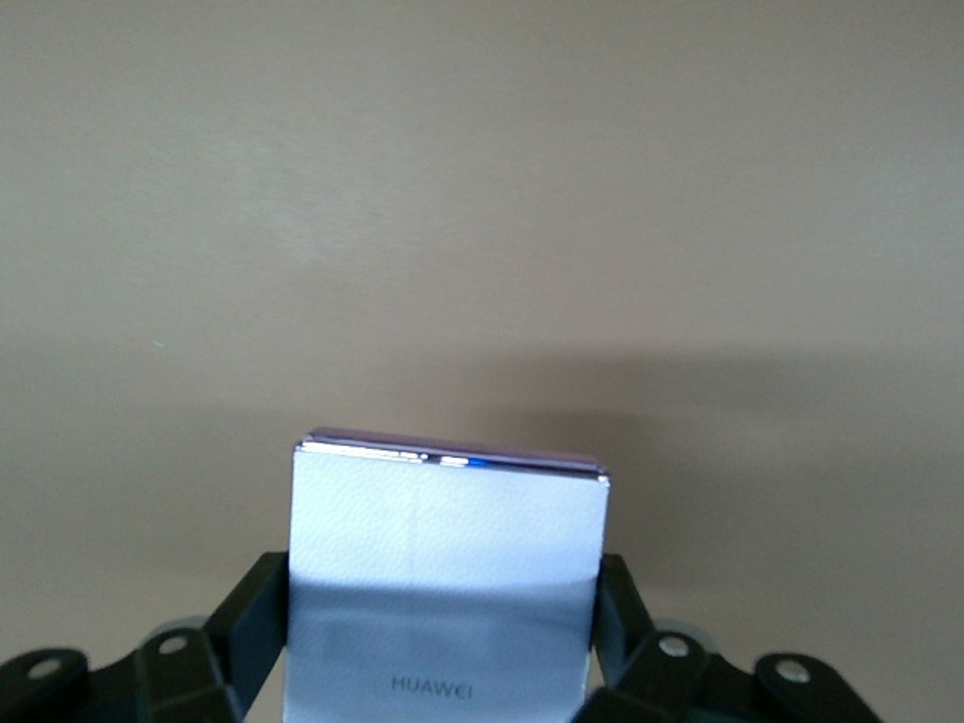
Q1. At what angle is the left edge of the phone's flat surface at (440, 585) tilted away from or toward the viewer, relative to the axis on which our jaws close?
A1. 2° away

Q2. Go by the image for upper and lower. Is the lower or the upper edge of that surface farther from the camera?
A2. Lower

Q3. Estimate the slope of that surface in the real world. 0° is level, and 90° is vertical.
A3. 2°

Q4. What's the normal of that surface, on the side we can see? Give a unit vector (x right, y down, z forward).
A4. (-0.04, 0.09, -0.99)

